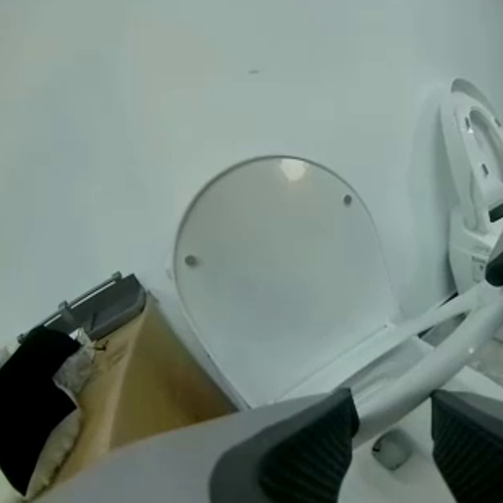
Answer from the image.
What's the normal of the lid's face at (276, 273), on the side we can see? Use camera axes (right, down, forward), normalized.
[0.15, 0.09, -0.99]
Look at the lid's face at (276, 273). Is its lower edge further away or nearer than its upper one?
further away
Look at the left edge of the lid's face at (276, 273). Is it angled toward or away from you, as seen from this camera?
toward me
